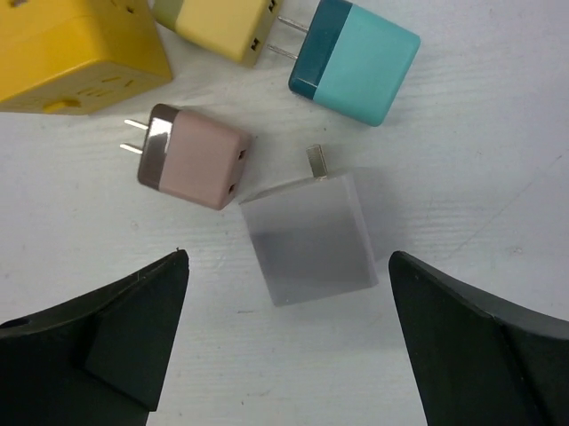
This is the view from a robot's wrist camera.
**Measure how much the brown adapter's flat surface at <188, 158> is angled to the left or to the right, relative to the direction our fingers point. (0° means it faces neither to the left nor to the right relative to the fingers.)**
5 degrees to the left.

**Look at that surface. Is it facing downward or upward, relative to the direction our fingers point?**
Upward.

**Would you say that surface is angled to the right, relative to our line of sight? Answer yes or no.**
No.

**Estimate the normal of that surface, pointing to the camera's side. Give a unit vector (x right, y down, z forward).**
[-0.09, 0.25, -0.96]

